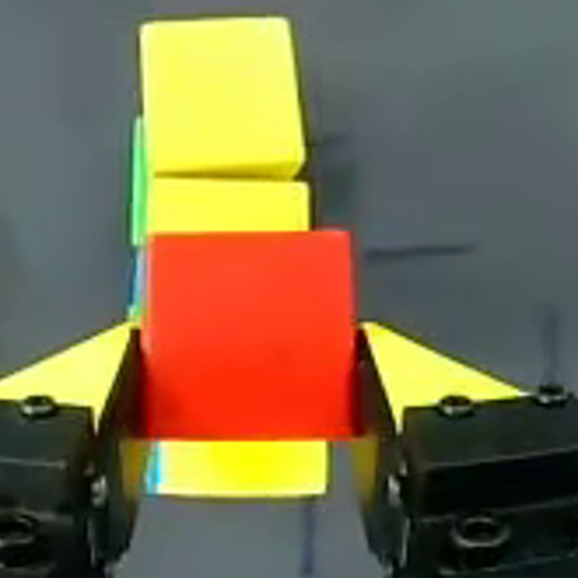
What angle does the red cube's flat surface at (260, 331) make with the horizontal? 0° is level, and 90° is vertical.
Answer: 7 deg
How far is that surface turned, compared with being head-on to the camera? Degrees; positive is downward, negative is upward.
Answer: -5
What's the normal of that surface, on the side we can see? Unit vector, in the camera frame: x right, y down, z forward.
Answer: x=0.03, y=-0.14, z=-0.99
